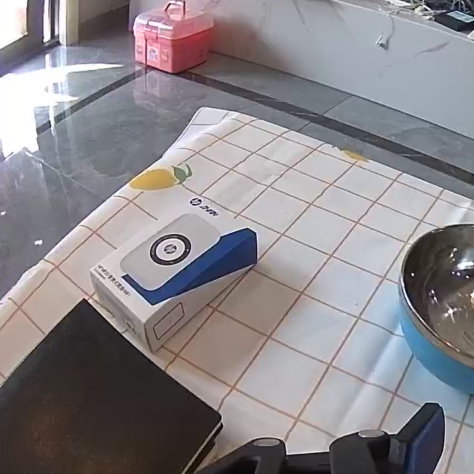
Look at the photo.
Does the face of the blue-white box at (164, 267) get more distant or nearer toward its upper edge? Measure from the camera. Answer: more distant
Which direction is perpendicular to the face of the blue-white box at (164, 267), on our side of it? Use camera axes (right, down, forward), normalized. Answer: (-0.04, -0.75, -0.65)
